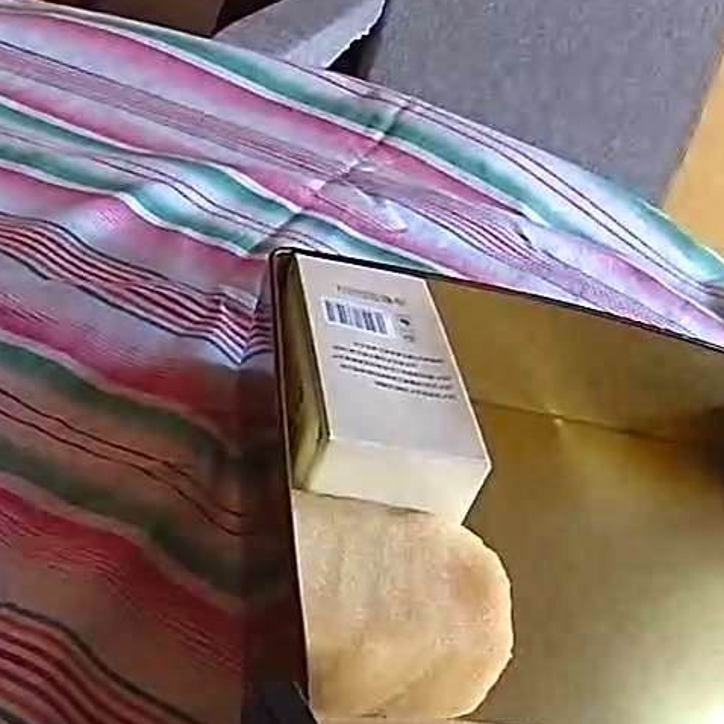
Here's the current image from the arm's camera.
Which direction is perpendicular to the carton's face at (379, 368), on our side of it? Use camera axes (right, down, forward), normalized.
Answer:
[0.33, -0.77, -0.54]
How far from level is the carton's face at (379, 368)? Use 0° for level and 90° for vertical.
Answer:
1 degree
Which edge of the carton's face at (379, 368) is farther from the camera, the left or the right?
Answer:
right
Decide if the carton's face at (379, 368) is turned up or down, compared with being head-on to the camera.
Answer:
up
